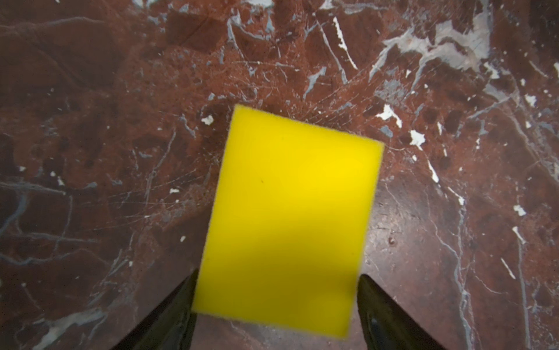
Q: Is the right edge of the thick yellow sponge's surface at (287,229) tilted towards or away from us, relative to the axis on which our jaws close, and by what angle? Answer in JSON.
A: {"direction": "away", "degrees": 3}
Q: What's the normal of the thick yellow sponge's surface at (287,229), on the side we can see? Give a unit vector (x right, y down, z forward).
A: (0.07, -0.03, -1.00)
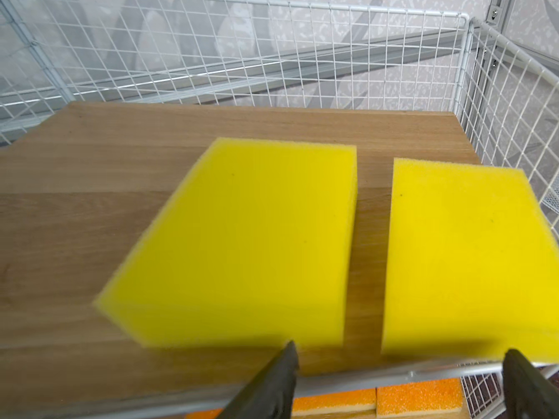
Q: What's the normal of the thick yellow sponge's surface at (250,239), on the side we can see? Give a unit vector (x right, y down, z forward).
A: (-0.19, -0.70, -0.69)
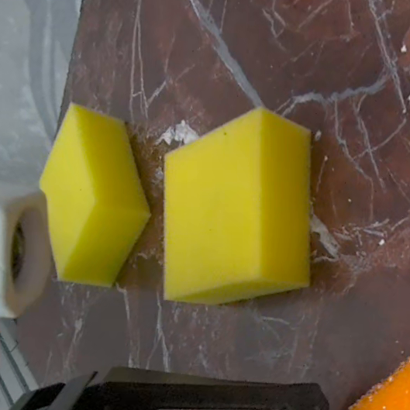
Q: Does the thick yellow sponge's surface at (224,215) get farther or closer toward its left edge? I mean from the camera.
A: farther
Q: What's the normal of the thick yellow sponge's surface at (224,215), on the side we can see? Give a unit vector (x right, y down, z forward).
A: (-0.88, -0.18, -0.45)
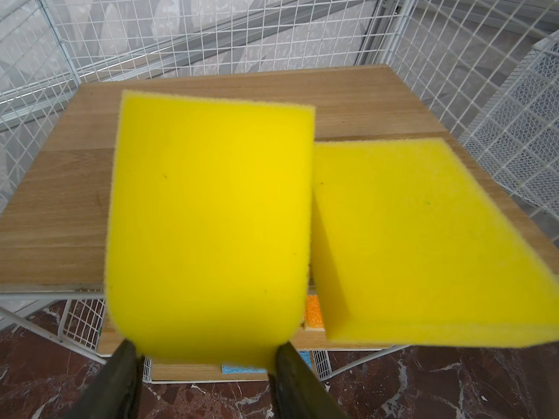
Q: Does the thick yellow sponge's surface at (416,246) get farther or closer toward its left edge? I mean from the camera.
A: closer
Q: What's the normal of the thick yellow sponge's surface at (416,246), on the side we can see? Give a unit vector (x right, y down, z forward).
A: (0.17, -0.58, -0.80)
